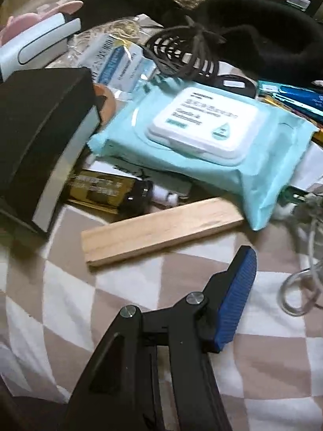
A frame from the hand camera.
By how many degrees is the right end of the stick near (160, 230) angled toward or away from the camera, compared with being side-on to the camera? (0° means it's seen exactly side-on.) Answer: 0°
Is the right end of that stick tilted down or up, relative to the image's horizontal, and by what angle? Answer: 16° up
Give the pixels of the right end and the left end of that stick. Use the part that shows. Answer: (240, 208) and (83, 252)
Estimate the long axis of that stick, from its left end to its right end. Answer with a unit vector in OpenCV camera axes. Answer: (0.97, -0.25, 0.03)
